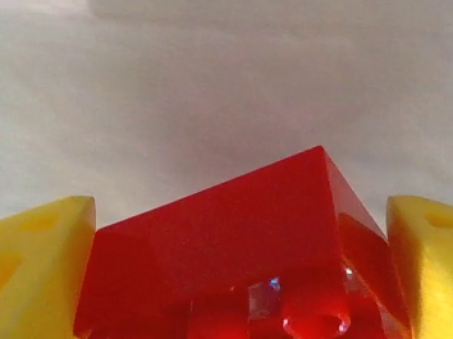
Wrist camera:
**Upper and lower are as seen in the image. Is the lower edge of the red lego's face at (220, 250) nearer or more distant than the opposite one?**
Nearer.

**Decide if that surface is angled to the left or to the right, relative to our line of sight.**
Left.

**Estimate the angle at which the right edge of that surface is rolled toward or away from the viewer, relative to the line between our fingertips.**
Toward by 22°.

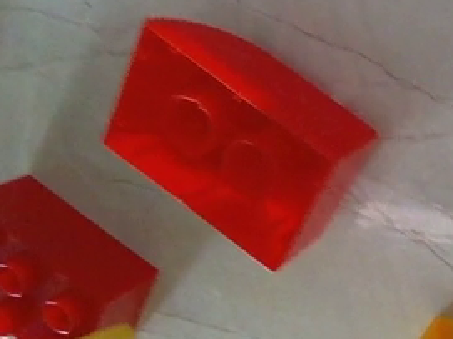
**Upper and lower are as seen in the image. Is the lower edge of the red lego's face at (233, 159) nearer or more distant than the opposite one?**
More distant.

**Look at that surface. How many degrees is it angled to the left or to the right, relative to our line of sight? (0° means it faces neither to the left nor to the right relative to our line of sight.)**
Left by 39°.

